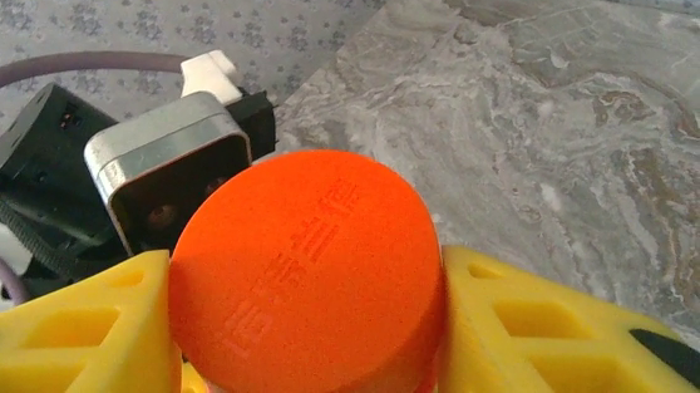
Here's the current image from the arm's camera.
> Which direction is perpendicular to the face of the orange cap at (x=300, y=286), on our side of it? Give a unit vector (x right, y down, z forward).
(-0.04, -0.54, -0.84)
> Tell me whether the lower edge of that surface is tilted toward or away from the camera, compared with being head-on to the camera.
toward the camera
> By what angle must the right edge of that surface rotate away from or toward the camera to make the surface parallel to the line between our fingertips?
turn it 6 degrees away from the camera
